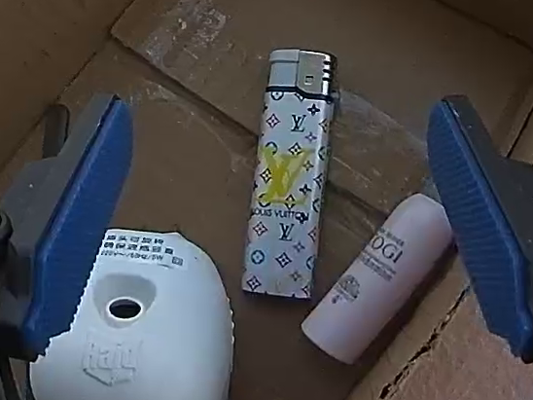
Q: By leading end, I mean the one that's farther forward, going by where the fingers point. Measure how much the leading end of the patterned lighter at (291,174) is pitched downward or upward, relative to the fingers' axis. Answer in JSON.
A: {"direction": "up", "degrees": 48}
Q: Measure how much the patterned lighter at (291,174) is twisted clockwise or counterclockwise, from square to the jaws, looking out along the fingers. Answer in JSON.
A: {"direction": "CW", "degrees": 12}
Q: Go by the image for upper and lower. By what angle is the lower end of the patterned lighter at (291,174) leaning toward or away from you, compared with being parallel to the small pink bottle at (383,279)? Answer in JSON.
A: {"direction": "toward", "degrees": 4}
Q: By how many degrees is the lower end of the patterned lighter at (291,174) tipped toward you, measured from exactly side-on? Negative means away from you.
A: 6
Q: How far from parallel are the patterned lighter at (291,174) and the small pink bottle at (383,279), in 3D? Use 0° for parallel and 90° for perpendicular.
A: 29 degrees
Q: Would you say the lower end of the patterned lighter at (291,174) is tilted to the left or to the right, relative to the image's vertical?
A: left
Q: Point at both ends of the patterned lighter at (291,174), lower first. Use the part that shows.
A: (270,297) and (309,50)
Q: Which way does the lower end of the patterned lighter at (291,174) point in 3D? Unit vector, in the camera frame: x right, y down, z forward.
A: [-0.16, 0.99, -0.06]
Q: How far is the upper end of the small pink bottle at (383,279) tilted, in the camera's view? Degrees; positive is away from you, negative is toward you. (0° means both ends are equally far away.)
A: -1
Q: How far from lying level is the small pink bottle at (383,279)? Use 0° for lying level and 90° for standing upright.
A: 2 degrees
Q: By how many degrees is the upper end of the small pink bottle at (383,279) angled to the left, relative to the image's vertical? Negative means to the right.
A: -38
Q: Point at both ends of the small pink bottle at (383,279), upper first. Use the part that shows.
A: (439,202) and (323,352)
